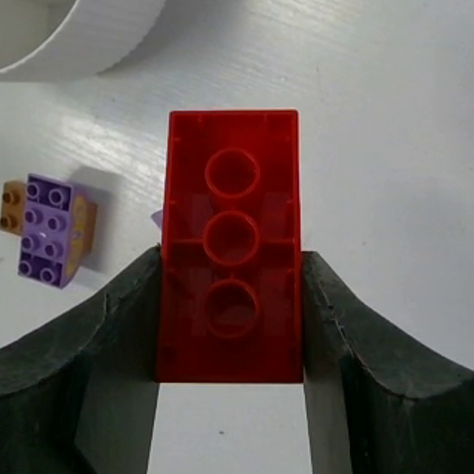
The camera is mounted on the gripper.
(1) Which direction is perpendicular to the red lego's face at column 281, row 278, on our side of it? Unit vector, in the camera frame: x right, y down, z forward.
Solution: x=-0.08, y=-0.26, z=-0.96
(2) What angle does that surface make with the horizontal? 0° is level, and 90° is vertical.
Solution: 31 deg
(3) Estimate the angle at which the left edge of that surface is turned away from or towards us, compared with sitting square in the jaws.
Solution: 3 deg away
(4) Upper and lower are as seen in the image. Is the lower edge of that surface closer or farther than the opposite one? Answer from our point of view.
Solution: closer
